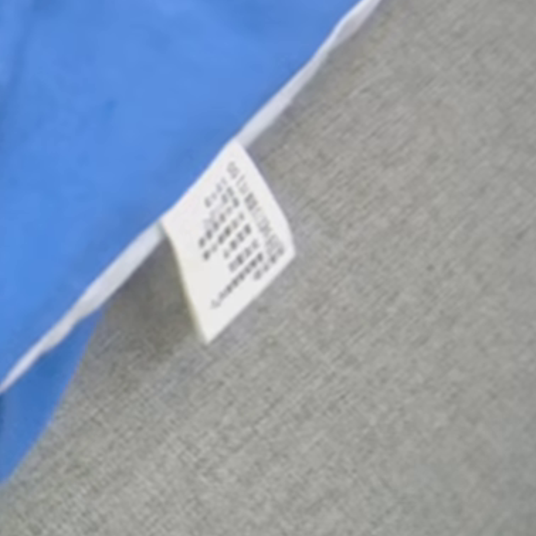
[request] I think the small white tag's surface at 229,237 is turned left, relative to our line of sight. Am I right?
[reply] No
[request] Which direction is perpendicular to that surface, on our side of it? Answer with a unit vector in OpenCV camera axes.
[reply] (0.80, -0.10, -0.59)
